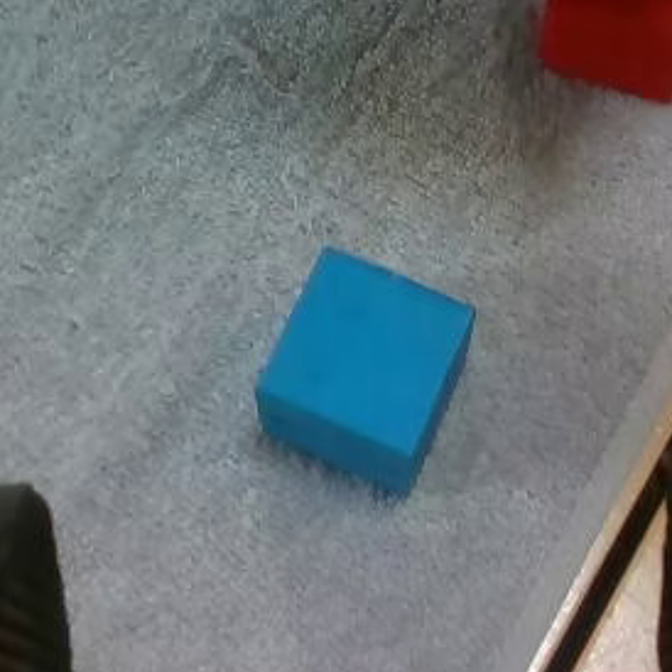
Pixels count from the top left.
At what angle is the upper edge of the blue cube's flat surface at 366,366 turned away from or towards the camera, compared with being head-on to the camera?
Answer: Away from the camera by 17°
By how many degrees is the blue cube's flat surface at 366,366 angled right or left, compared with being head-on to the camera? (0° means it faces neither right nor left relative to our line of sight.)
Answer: Left by 1°
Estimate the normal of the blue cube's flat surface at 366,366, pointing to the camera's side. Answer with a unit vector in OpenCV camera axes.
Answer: x=-0.03, y=-0.31, z=-0.95
